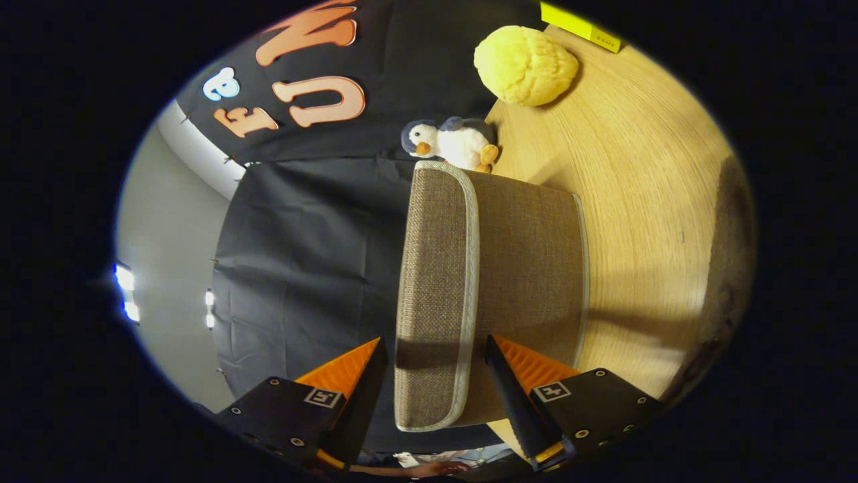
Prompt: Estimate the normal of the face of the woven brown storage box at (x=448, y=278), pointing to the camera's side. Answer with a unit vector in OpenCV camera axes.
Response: (0.26, -0.26, -0.93)

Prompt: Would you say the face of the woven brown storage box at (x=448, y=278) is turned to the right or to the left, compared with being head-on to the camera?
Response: To the right

